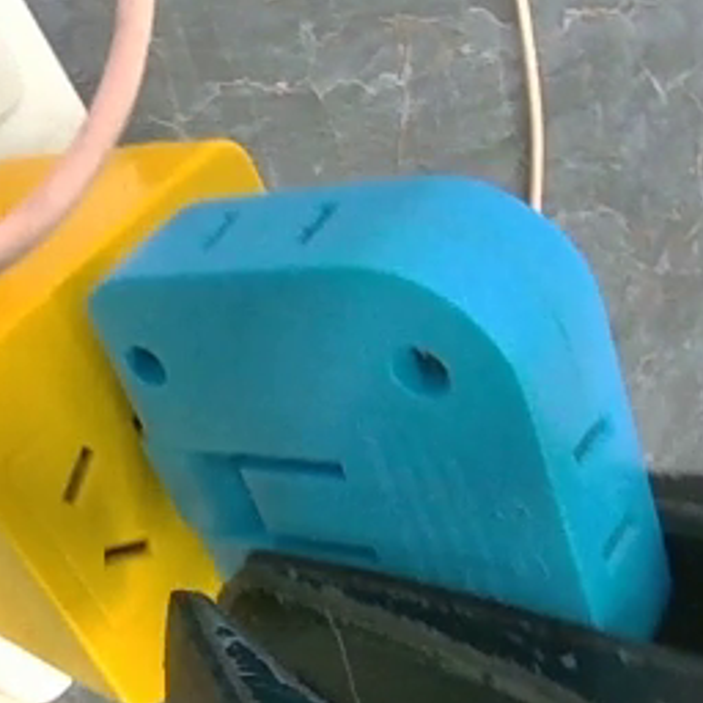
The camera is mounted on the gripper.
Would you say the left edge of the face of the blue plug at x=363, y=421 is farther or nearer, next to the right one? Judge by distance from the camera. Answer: Farther.
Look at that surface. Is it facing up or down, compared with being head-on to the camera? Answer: Down.
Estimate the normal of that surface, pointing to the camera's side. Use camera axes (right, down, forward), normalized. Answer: [-0.43, 0.58, -0.70]
